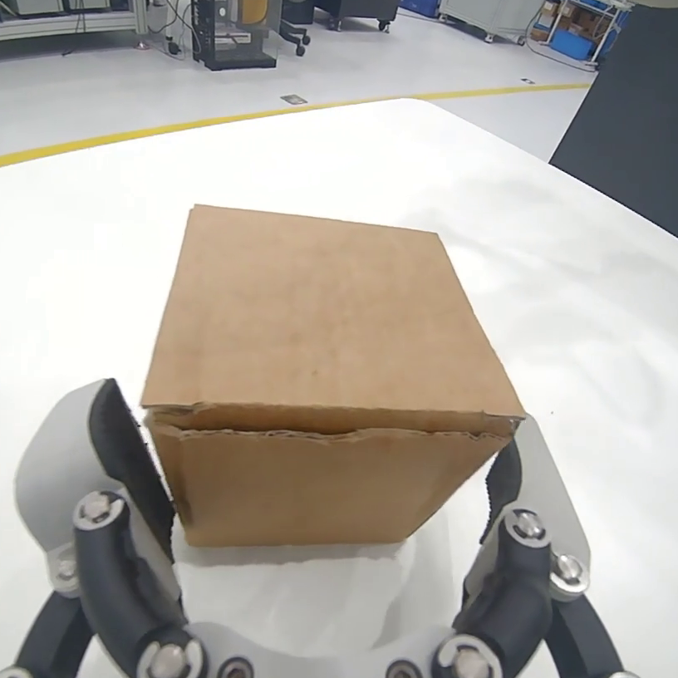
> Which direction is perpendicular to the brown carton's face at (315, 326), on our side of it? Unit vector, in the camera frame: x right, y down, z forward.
[0.17, -0.75, -0.63]
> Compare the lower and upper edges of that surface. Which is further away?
the upper edge
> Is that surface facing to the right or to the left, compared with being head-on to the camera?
to the right
